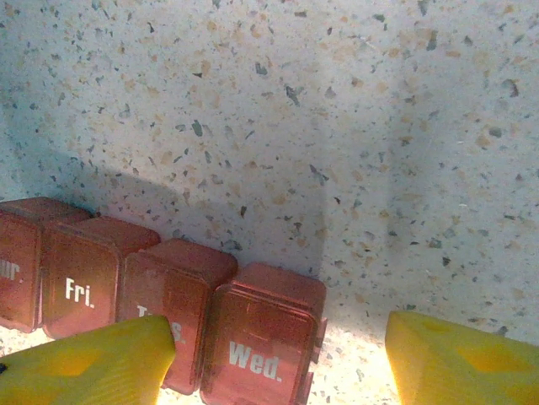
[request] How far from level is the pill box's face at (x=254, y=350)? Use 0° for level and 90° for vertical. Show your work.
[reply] Normal (right, down, forward): [-0.30, 0.15, -0.94]
Up: [-0.28, 0.16, -0.95]
Result: 1°
